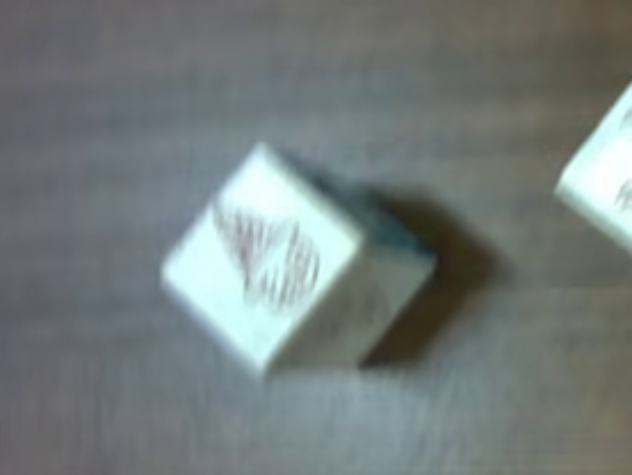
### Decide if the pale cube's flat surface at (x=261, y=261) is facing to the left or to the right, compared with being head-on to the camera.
to the left

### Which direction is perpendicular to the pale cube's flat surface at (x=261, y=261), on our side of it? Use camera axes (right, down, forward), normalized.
[-0.55, -0.16, -0.82]

